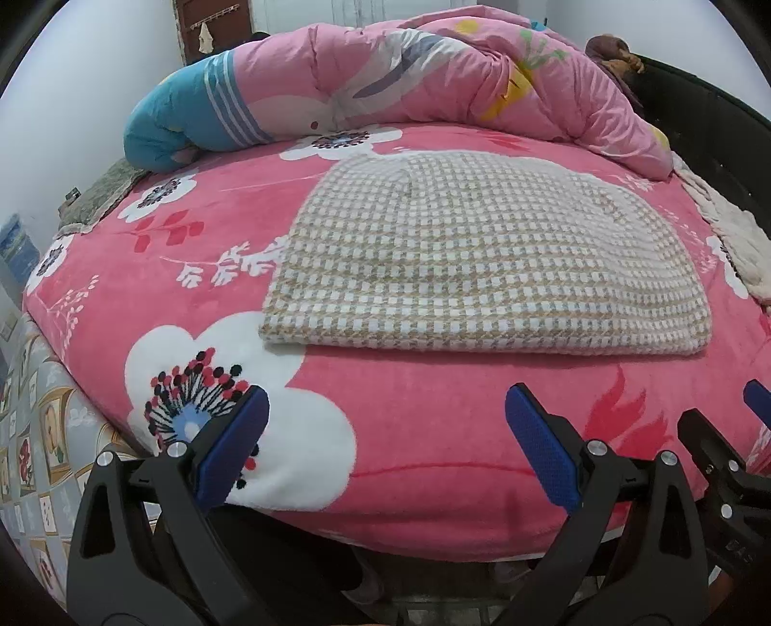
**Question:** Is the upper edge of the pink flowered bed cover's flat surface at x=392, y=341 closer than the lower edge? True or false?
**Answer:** false

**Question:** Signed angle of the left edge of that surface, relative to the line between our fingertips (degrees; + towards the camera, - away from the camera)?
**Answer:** -6

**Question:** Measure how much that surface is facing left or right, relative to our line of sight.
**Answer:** 5 deg left

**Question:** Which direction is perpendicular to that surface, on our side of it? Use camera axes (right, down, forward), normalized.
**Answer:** x=-0.10, y=-0.43, z=-0.90

